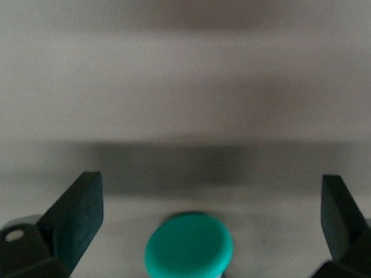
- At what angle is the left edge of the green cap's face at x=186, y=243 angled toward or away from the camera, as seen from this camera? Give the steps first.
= Normal (right, down, forward): (-0.10, -0.77, -0.62)
Result: 8 deg away
